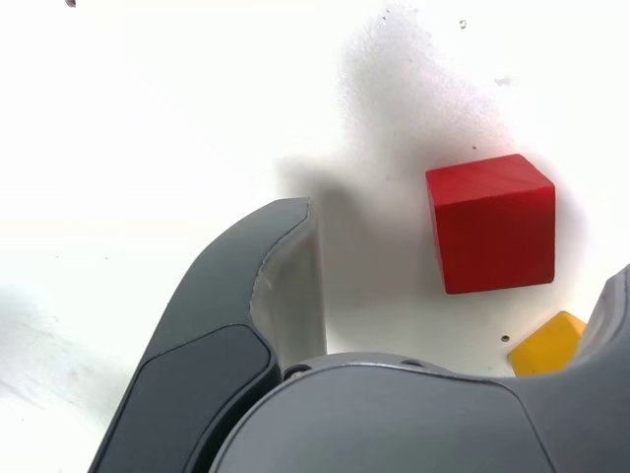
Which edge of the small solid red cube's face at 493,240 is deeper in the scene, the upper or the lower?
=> the lower edge
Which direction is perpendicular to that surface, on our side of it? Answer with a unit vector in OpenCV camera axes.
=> x=-0.15, y=0.44, z=-0.88
